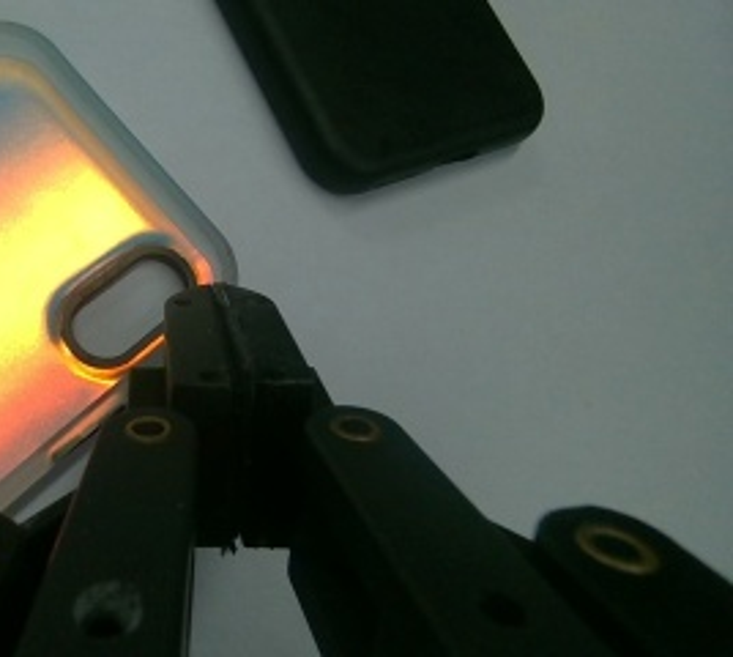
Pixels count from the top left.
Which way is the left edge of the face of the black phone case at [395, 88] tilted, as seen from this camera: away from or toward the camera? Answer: Toward.
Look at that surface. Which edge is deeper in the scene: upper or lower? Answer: Upper.
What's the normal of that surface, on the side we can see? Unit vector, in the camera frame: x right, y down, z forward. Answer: [0.57, -0.26, -0.78]
